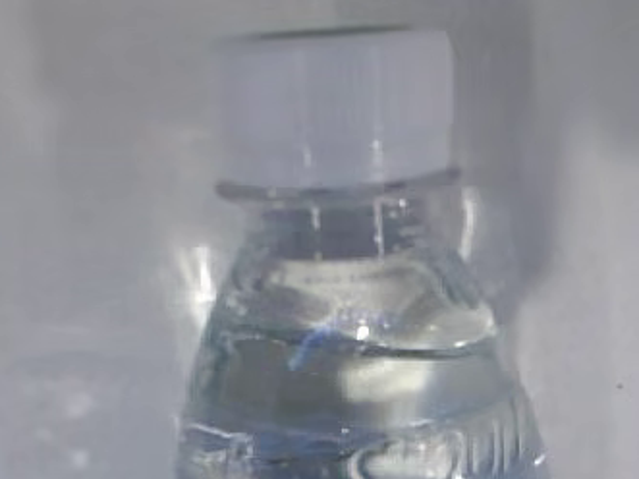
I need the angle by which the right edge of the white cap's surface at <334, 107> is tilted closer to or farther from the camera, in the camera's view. 0°
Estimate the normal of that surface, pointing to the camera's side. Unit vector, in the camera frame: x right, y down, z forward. [-0.01, 0.24, -0.97]
